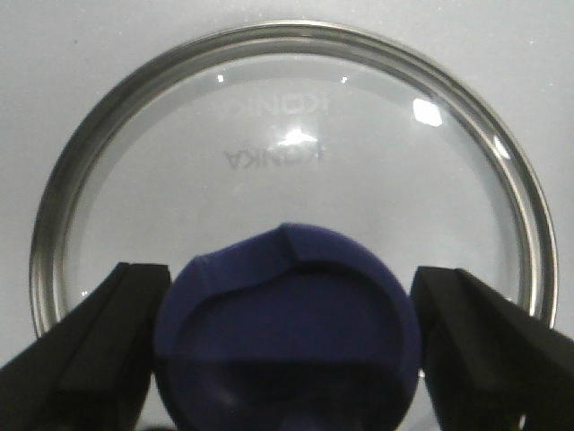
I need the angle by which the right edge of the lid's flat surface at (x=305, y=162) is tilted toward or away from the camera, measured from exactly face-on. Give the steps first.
Normal (right, down, forward): x=-0.03, y=0.13, z=-0.99
Result: 0°.
